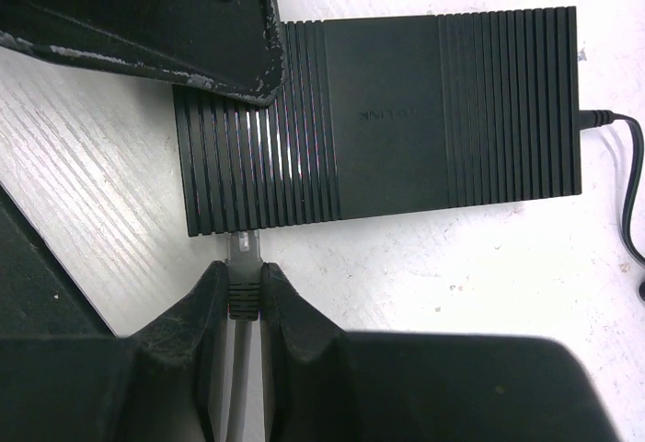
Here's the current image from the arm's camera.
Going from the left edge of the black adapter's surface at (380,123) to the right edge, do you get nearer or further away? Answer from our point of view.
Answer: Further away
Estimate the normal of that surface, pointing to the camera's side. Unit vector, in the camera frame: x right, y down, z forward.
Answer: [0.23, 0.07, -0.97]
